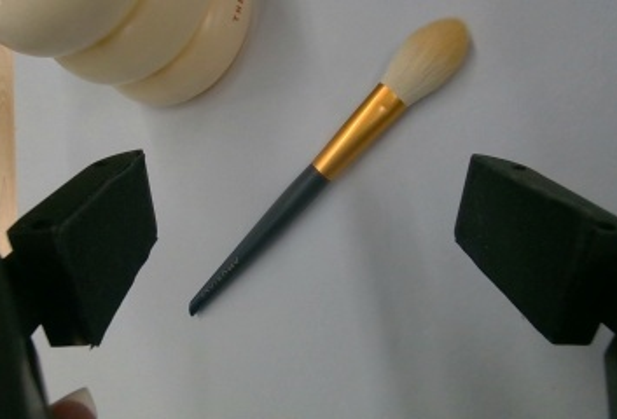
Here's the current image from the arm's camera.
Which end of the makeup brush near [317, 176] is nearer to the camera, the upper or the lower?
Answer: The upper end
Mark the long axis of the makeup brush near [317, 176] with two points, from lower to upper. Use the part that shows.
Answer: [188, 312] and [462, 23]
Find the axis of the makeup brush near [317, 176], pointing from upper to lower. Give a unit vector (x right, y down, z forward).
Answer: [-0.67, 0.70, 0.24]
